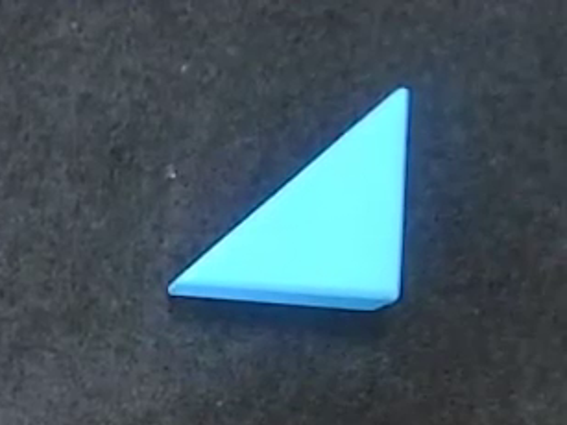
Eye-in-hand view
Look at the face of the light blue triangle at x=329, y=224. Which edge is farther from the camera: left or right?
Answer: Right
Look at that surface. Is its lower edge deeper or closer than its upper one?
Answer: Closer
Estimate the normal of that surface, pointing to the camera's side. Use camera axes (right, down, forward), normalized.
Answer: x=0.36, y=-0.22, z=-0.91
